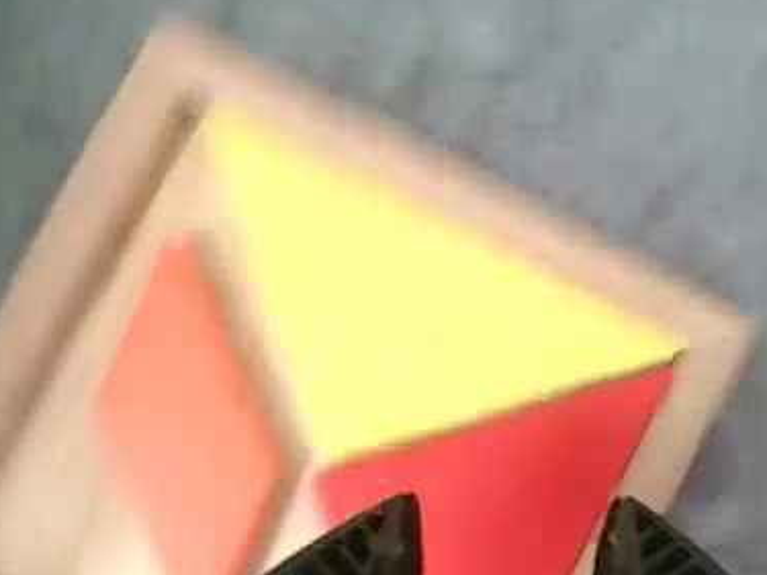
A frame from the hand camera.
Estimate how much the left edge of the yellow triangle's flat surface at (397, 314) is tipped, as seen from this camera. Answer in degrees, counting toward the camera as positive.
-4

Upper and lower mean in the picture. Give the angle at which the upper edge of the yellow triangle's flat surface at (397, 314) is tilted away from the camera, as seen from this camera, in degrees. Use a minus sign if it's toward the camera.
6

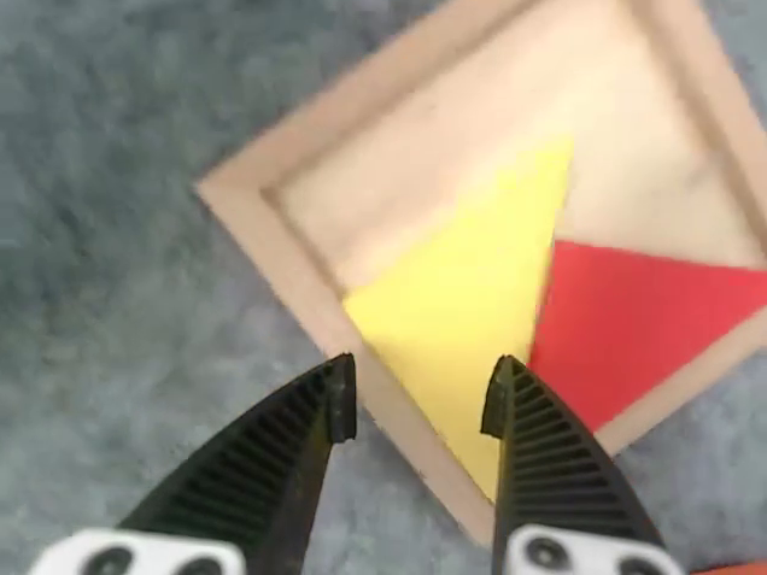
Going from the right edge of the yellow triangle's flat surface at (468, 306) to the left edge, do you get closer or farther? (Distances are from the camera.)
closer

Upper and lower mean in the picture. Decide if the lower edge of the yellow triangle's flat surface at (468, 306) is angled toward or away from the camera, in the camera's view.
away

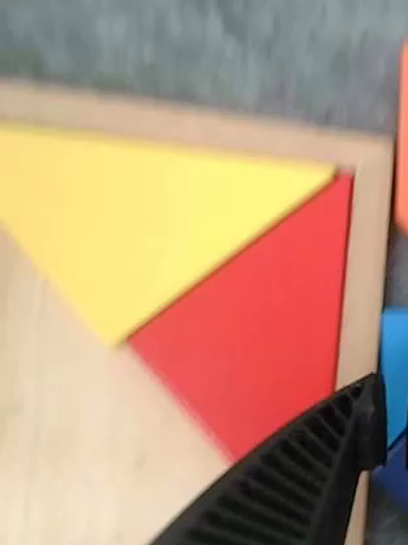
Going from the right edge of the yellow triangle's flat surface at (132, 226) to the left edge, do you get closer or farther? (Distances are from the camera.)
farther

